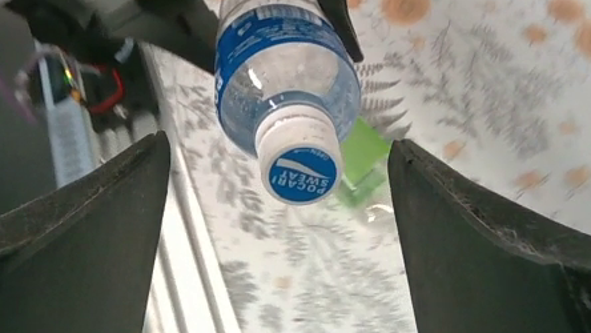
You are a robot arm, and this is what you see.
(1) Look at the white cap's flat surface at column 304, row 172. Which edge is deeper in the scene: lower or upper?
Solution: lower
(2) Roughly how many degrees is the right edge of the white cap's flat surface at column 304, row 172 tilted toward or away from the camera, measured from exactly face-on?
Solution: 7 degrees away
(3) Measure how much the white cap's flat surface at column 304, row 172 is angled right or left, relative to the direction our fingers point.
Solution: 5 degrees right
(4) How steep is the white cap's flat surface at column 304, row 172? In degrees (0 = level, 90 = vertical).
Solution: 55 degrees
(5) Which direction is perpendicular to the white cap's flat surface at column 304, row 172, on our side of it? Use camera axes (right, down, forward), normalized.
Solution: (0.09, 0.55, -0.83)
